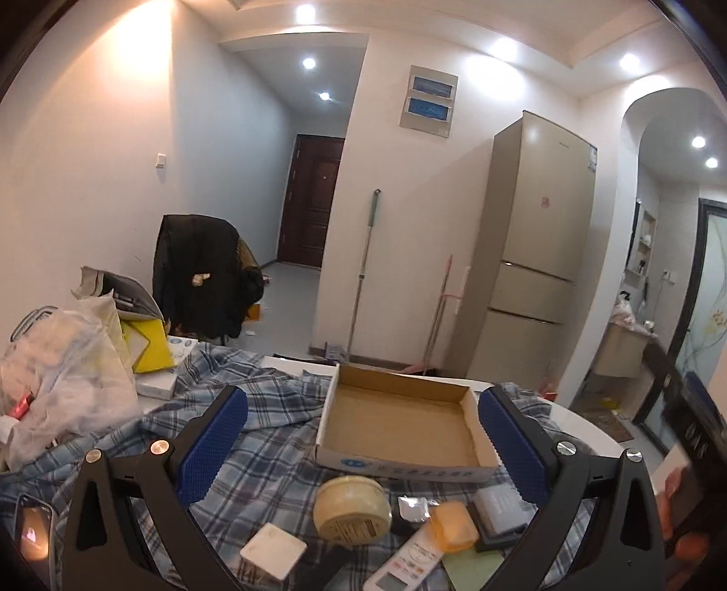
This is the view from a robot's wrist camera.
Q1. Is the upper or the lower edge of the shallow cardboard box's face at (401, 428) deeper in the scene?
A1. upper

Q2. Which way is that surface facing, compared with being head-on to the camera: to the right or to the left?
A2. right

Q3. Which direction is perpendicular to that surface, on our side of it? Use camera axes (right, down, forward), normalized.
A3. [0.19, -0.92, -0.34]

